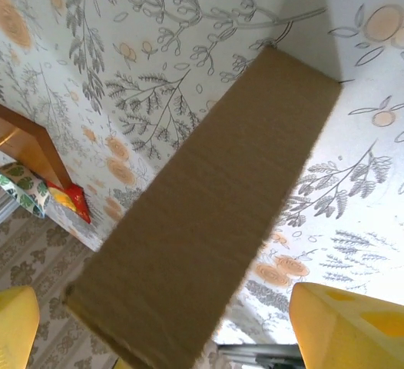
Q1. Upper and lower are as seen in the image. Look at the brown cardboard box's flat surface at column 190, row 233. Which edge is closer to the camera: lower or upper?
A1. Lower

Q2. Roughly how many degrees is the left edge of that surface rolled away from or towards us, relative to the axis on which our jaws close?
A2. Towards by 7 degrees

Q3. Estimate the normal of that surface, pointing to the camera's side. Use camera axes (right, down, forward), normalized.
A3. (0.23, -0.45, -0.86)

